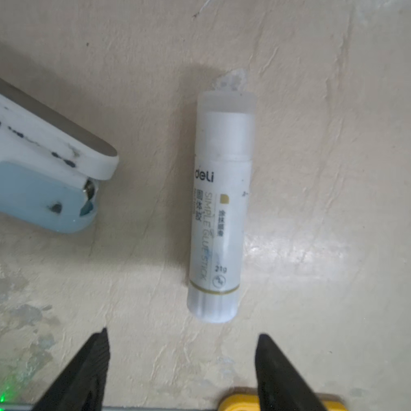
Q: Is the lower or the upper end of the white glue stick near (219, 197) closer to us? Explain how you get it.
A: Ends: upper (225, 71); lower (213, 323)
Axis, lower to upper (right, down, forward): [0.04, -0.97, -0.25]
Result: upper
